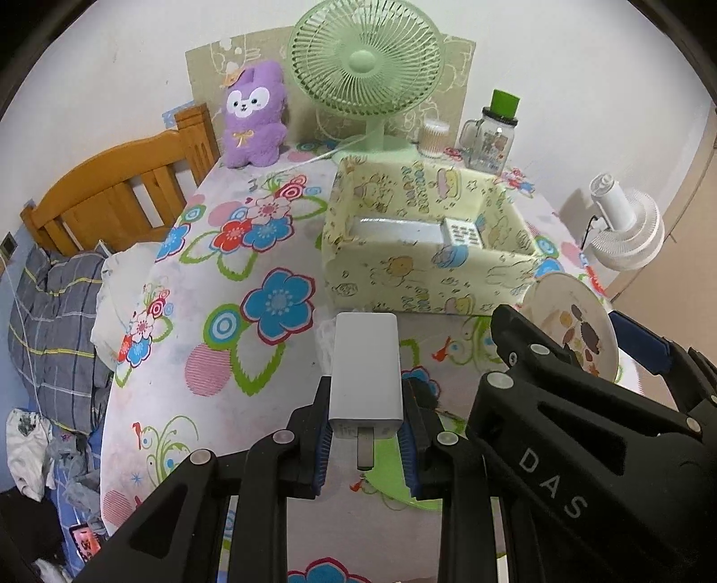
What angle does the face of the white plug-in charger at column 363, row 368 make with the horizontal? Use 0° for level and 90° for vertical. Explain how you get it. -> Normal (right, down, forward): x=0.00, y=-0.68, z=-0.73
Up: x=0.02, y=-0.60, z=-0.80
Result: 6°
